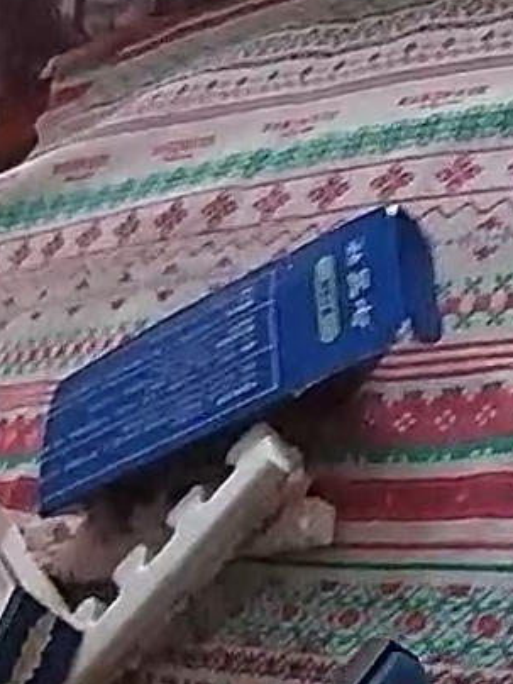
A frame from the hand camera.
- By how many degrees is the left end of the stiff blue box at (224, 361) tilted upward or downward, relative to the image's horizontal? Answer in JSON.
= {"direction": "down", "degrees": 28}
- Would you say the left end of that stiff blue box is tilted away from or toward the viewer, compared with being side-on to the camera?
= away
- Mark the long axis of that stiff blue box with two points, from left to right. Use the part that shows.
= (23, 476) and (433, 254)
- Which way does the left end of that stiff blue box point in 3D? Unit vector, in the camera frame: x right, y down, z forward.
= [-0.82, 0.40, 0.40]
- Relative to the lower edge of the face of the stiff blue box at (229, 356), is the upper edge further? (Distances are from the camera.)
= yep
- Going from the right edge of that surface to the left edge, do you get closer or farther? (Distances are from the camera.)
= farther
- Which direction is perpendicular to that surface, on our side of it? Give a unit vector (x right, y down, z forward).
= [-0.57, -0.51, -0.65]
